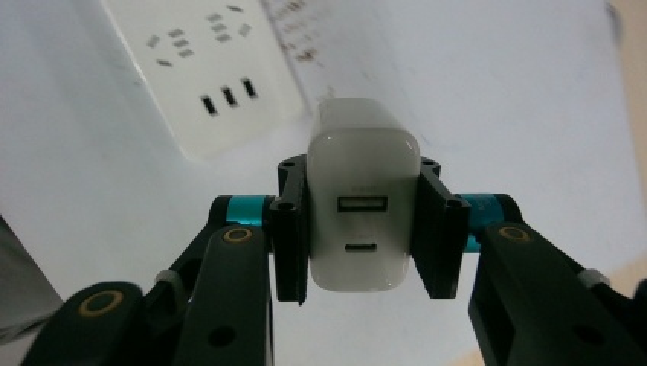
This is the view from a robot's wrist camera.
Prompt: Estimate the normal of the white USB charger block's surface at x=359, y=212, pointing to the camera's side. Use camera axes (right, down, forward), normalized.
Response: (0.02, 0.32, -0.95)

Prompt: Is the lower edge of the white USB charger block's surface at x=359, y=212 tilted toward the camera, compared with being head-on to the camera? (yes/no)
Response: No

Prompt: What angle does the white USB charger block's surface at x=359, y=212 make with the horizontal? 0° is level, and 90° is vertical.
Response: 13°

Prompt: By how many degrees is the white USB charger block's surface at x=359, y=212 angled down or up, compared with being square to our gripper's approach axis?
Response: Down by 1°

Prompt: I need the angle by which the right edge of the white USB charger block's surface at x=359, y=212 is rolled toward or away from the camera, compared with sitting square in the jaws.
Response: Away by 1°

